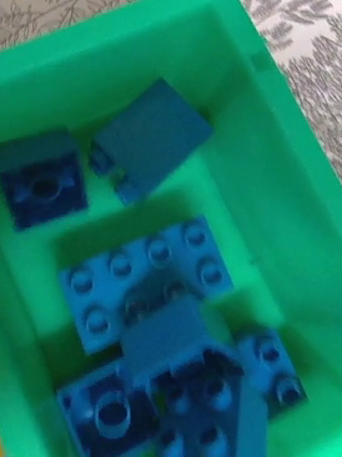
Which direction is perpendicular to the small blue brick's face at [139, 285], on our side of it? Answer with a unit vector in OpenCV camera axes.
x=0.20, y=-0.12, z=-0.97
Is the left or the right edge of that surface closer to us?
The left edge
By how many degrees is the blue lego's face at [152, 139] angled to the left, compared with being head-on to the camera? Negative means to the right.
-10
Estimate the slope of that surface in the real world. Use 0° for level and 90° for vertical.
2 deg
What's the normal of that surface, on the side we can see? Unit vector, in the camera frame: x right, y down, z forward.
x=0.21, y=-0.05, z=-0.98
